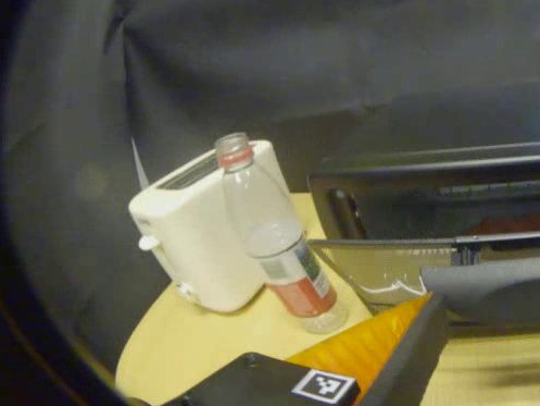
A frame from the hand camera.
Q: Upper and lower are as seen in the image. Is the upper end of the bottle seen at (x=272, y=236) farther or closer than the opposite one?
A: Closer
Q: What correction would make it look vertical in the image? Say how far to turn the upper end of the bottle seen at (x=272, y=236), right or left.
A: Turn it 28 degrees right
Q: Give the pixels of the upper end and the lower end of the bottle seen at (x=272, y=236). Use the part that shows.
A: (x=229, y=134) and (x=334, y=330)
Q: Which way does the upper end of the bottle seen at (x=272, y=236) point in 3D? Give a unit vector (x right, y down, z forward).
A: (-0.38, -0.90, -0.20)
